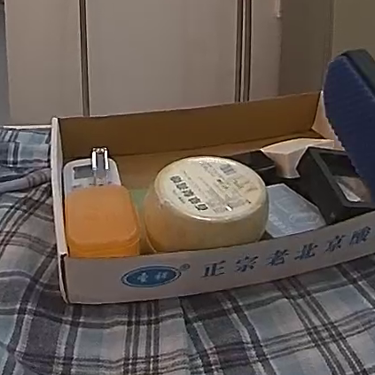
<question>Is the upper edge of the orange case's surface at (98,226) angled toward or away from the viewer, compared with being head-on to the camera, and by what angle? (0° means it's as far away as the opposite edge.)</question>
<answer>47 degrees away</answer>
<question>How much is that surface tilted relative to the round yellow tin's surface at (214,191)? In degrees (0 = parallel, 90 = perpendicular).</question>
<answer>11 degrees</answer>
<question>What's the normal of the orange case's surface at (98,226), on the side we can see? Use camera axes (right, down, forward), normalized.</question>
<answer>(-0.08, -0.77, -0.64)</answer>
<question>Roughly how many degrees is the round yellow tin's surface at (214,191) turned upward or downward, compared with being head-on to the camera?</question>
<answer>52 degrees up</answer>
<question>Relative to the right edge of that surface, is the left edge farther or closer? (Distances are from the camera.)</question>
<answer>closer</answer>
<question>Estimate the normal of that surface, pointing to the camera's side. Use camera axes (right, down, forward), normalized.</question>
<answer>(0.11, -0.78, -0.61)</answer>
